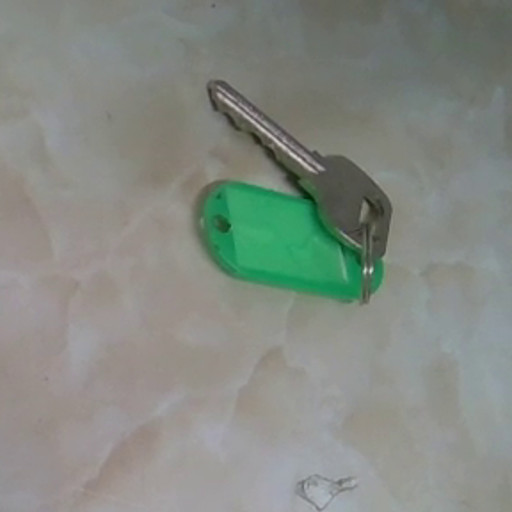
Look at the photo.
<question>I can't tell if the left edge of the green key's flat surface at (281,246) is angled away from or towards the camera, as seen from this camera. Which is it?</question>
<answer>Towards.</answer>
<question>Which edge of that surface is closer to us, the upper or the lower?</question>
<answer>Lower.</answer>
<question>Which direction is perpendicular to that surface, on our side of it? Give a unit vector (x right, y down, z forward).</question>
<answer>[0.67, -0.39, -0.63]</answer>
